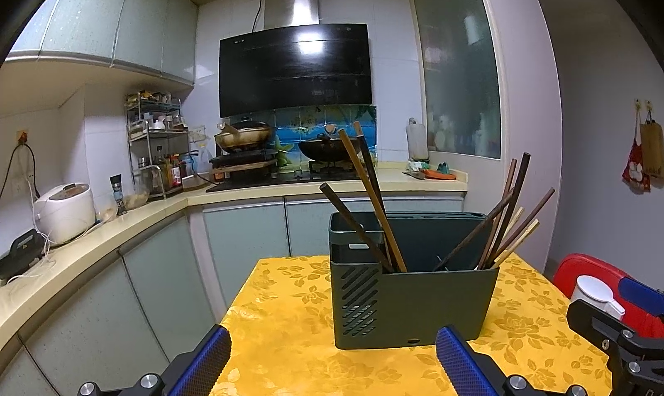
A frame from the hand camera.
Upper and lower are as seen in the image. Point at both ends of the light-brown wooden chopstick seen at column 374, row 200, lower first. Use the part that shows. column 404, row 272 and column 340, row 129
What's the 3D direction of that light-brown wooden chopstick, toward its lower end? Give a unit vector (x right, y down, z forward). [0.44, 0.87, 0.20]
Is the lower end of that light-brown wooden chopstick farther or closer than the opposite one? Farther
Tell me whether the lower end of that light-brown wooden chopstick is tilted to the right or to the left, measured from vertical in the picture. Right
